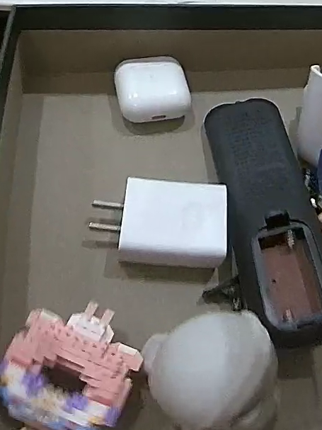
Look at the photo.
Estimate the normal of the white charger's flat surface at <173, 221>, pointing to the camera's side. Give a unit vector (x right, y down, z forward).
(0.09, -0.35, -0.93)

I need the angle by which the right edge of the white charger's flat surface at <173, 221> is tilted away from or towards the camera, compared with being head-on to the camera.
away by 7 degrees

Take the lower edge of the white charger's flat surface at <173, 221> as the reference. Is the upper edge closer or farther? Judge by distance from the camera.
farther

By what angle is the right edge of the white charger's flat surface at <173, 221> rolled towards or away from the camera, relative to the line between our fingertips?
away by 1 degree

